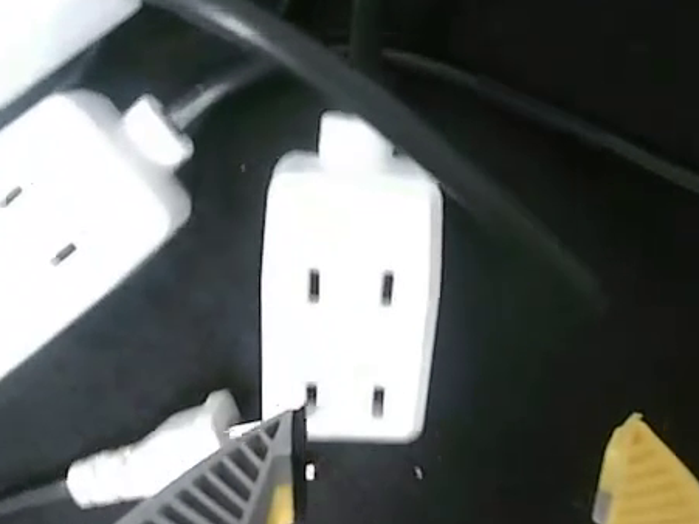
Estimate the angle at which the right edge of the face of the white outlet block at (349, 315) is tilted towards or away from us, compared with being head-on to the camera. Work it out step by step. Normal (right, down, forward): x=-0.02, y=0.32, z=-0.95
Result: Towards by 1 degree.
